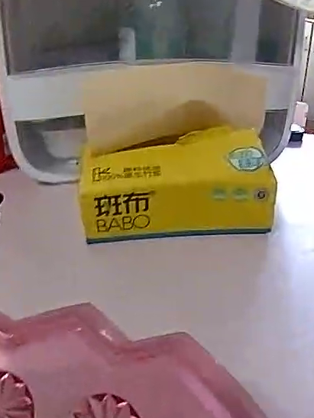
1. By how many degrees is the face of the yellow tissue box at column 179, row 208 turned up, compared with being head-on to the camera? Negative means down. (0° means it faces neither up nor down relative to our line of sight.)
-26
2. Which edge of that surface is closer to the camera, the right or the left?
Left.
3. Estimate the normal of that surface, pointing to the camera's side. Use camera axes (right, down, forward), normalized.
(0.13, 0.43, -0.89)
